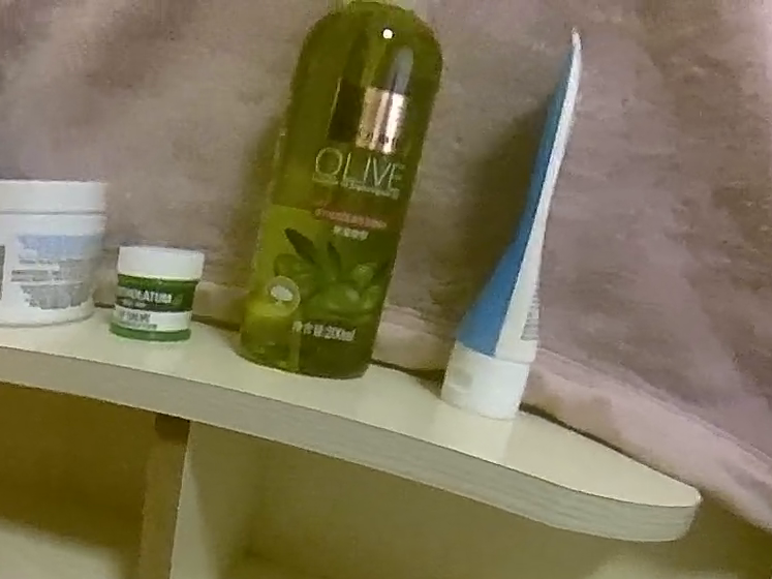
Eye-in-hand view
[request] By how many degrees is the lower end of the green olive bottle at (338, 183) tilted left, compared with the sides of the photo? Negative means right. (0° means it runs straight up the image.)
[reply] 14
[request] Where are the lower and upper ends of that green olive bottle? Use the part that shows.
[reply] (294, 373) and (386, 0)
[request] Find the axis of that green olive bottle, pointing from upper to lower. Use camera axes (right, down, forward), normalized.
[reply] x=-0.24, y=0.97, z=0.01
